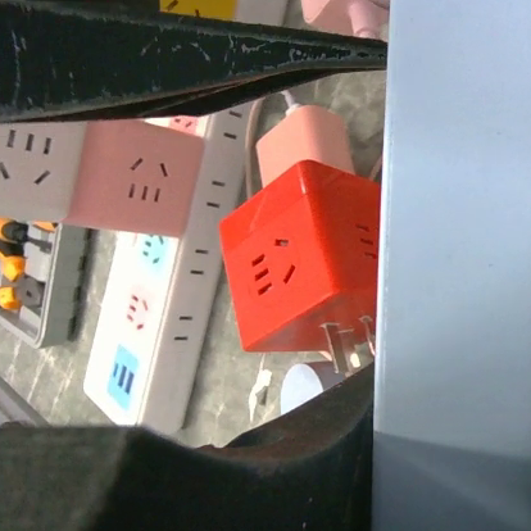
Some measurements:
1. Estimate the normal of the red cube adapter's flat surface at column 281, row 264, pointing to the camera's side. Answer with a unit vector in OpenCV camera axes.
x=-0.78, y=-0.11, z=-0.61
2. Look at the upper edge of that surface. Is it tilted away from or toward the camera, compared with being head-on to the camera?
Away
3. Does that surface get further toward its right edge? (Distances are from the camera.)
No
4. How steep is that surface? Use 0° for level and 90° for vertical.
5 degrees
